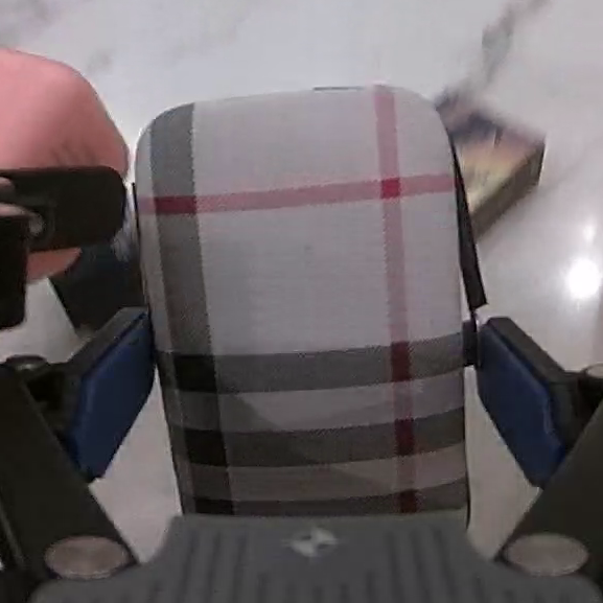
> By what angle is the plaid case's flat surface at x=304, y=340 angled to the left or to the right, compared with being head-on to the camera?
1° left.
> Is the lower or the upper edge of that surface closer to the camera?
Upper.
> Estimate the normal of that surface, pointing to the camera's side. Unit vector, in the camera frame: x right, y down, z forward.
x=-0.03, y=0.15, z=-0.99
